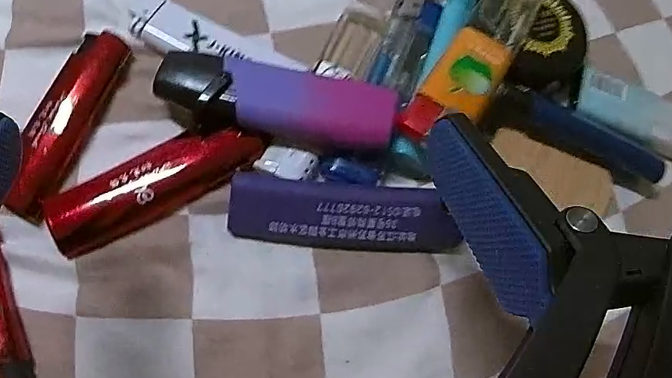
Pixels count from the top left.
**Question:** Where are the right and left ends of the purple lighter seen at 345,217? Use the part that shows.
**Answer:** 464,224 and 227,201

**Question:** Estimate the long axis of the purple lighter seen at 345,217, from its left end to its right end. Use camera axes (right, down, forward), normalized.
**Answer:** [0.99, 0.13, 0.06]

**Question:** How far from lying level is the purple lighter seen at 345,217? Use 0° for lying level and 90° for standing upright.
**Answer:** 0°

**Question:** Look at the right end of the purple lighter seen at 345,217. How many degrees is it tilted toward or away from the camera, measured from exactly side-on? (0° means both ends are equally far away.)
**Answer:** away by 6°

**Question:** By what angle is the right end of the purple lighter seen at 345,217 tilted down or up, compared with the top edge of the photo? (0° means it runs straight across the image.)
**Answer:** down by 6°

